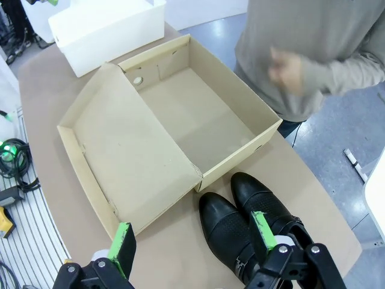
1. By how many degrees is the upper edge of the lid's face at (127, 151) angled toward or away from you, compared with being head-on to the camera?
away by 4°
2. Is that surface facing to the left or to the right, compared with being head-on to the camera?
left
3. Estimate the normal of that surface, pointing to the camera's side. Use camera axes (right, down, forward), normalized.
(-0.42, -0.08, -0.90)
